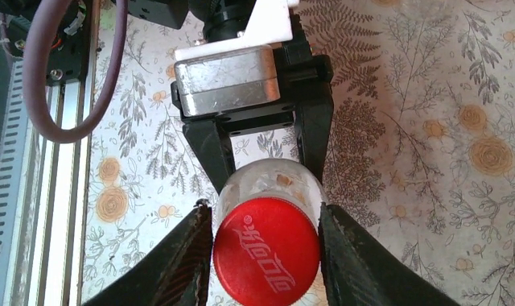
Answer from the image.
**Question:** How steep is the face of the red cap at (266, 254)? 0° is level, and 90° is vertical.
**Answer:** 9°

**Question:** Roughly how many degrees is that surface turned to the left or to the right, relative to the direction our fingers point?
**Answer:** 2° left

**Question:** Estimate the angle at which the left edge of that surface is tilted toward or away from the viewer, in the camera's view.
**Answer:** 1° away

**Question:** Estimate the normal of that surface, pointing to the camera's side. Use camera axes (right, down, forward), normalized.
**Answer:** x=-0.05, y=-0.08, z=-1.00

